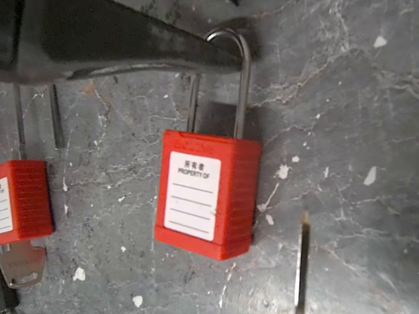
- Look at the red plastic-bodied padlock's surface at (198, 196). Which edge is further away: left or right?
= left
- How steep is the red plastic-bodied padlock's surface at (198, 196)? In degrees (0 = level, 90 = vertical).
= 2 deg
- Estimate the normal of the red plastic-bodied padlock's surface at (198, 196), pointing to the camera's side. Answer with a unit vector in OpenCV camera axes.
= x=-0.64, y=0.01, z=-0.77
